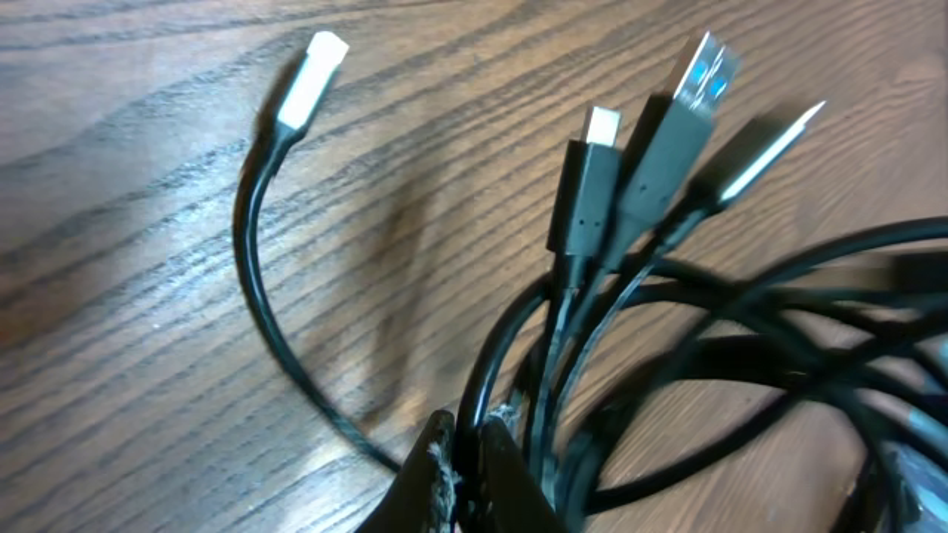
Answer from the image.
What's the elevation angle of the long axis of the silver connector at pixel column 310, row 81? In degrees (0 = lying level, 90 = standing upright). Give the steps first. Ends: upper column 333, row 34; lower column 288, row 126
Axis, lower to upper (right, down, forward): x=0.32, y=-0.92, z=0.22
Up: x=0.60, y=0.05, z=-0.80
Result: 1°
